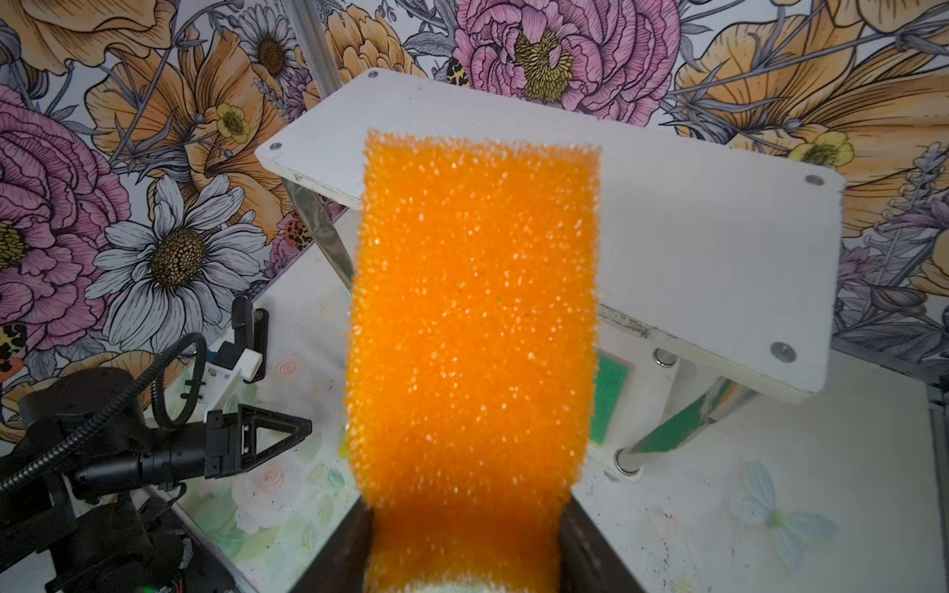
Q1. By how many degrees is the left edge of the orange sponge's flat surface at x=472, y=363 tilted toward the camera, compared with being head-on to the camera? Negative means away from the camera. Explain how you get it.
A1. Normal (right, down, forward): [0.09, -0.18, -0.98]
Result: 5

